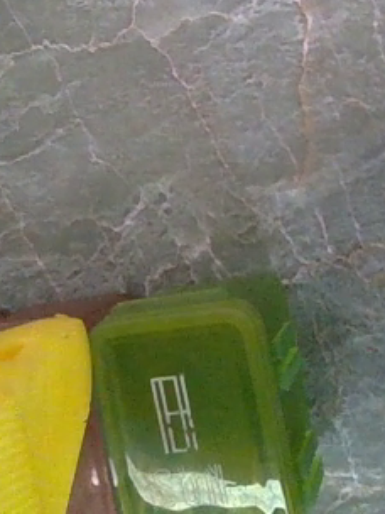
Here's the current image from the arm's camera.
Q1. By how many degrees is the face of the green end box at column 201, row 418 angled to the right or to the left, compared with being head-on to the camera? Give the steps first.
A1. Normal (right, down, forward): x=-0.29, y=0.29, z=-0.91
Result: Left by 18 degrees

